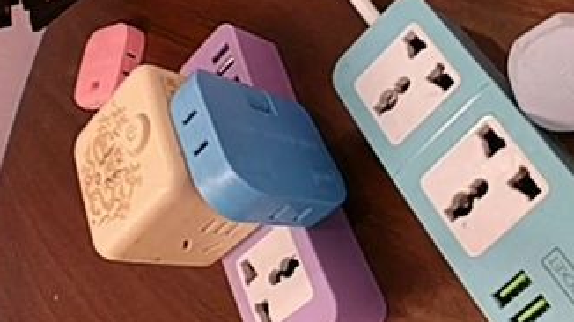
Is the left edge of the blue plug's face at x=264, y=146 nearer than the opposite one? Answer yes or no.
yes

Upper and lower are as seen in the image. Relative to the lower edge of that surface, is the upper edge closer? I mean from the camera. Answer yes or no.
no

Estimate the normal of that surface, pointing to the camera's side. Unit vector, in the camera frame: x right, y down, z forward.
(0.67, -0.58, -0.47)

